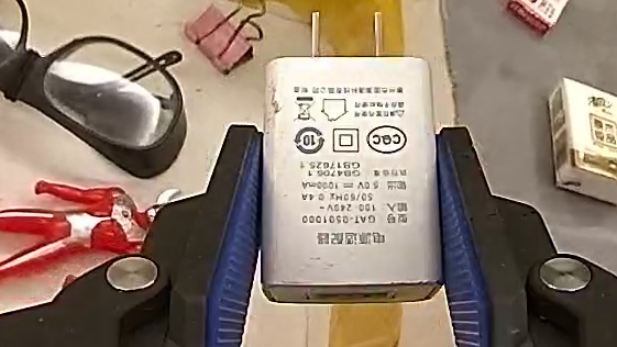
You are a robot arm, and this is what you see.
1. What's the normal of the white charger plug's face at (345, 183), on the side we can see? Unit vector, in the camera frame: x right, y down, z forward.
(-0.04, -0.28, -0.96)
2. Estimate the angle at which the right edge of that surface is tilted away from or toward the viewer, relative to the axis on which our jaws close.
0°
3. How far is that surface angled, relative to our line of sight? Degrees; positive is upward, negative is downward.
16
